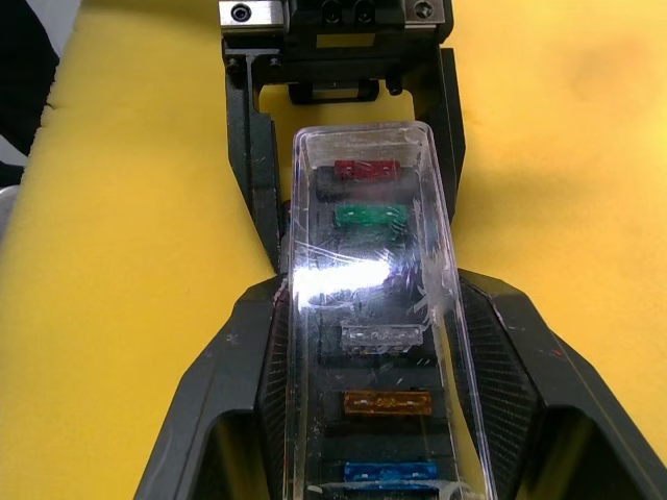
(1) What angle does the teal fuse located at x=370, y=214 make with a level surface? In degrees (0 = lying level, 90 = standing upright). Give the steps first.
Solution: Ends: left x=335, y=214; right x=407, y=215
Axis, right to left (right, down, forward): x=-0.99, y=-0.01, z=0.10
Up: x=0.02, y=-0.43, z=-0.90
Result: 6 deg
